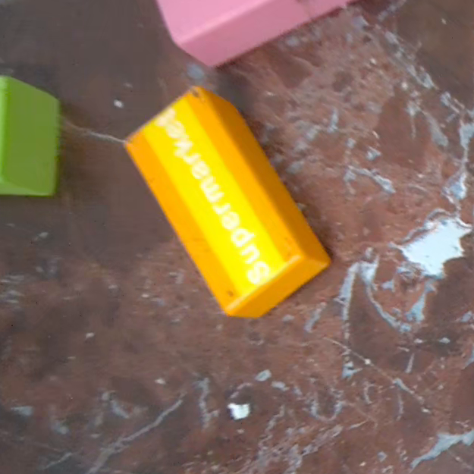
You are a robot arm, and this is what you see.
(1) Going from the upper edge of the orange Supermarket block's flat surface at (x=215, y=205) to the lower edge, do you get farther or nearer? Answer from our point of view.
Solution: Nearer.
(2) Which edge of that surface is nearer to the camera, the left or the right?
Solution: Right.
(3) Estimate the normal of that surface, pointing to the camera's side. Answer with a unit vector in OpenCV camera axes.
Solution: [-0.62, -0.16, -0.77]
